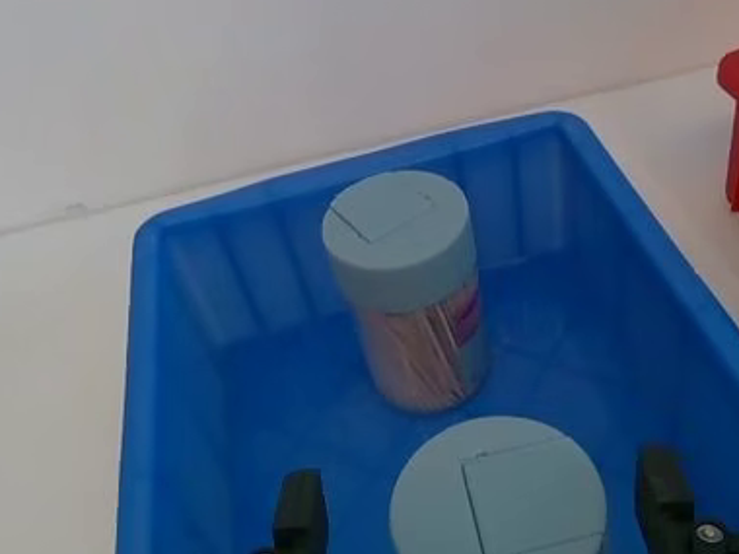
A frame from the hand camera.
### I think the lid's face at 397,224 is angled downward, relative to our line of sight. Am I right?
no

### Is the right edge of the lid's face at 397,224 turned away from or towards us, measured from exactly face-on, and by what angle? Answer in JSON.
{"direction": "towards", "degrees": 12}

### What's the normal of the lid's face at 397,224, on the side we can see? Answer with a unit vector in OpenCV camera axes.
(-0.17, -0.68, -0.71)

